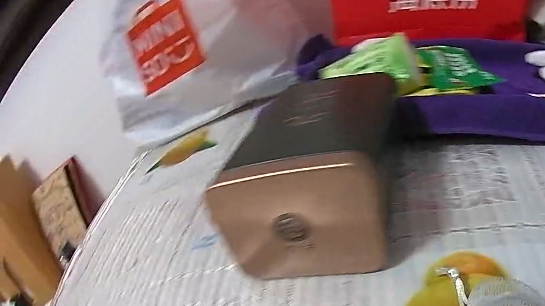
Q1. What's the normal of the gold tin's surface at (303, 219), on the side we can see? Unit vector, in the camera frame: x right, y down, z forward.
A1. [-0.30, 0.46, -0.84]

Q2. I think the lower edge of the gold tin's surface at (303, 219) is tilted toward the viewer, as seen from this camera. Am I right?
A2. no

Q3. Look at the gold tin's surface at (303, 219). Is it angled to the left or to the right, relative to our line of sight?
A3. left

